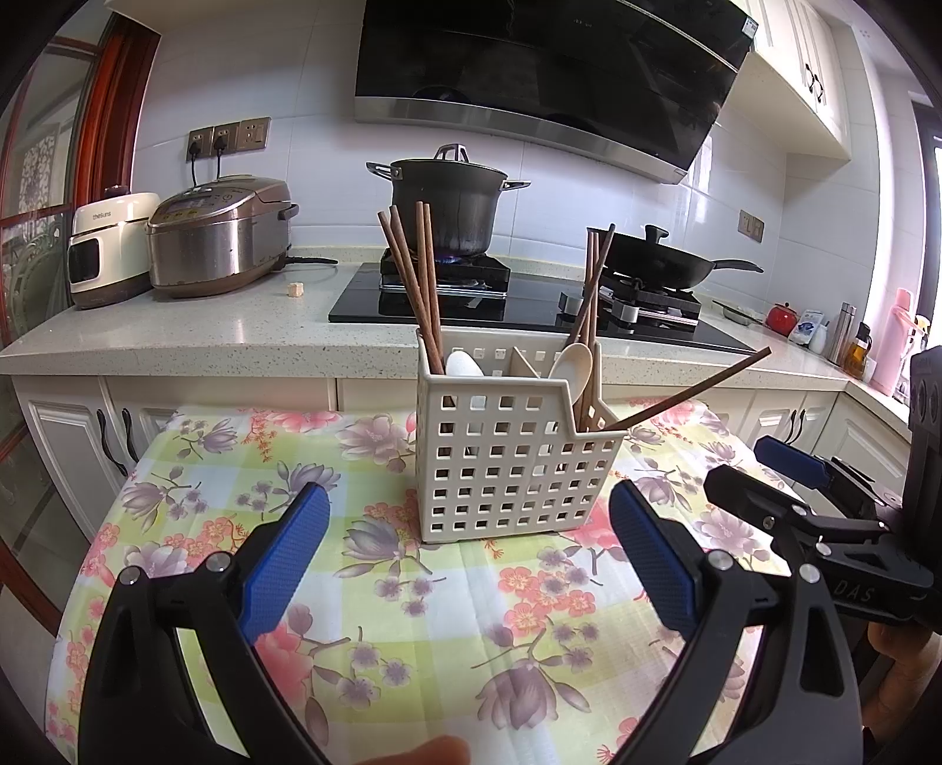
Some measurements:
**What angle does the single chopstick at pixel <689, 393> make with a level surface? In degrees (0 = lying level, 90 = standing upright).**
48 deg

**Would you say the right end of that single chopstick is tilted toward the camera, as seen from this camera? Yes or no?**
yes

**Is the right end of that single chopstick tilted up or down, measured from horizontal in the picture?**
up

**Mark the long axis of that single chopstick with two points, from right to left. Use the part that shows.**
<770, 349> and <604, 433>

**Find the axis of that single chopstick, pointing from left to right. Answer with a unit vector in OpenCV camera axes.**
(0.63, -0.43, -0.65)

